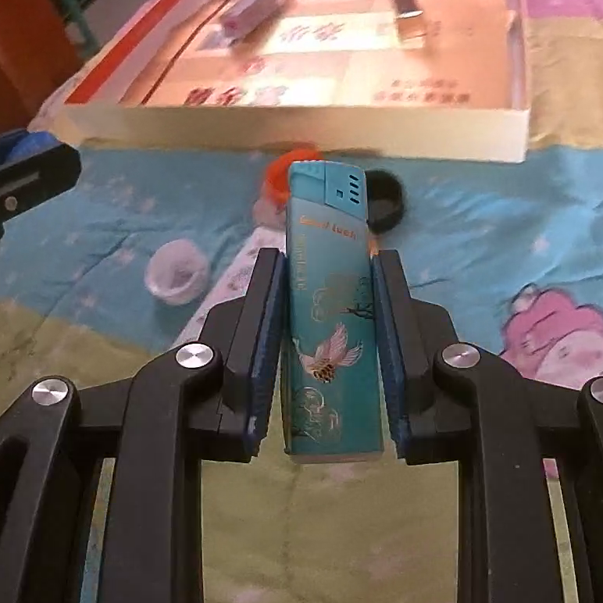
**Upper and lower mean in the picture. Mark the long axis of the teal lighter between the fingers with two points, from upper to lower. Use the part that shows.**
(327,159) and (334,462)

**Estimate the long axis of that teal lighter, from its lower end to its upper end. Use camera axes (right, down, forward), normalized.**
x=0.01, y=-0.96, z=0.29

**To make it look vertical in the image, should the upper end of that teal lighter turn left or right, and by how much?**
turn it 1° right

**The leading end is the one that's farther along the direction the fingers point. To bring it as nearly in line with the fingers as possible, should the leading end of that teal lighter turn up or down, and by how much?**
turn it 39° down

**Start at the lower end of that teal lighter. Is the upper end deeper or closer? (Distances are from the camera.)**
deeper

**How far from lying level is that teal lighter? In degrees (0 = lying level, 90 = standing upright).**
11°

